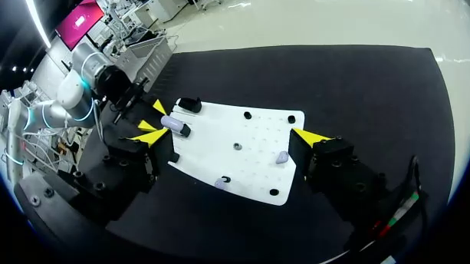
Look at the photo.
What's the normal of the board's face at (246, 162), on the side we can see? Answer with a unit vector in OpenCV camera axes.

(-0.37, -0.37, -0.85)

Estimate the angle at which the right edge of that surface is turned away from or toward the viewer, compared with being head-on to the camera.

18 degrees toward

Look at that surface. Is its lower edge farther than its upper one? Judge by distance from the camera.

no

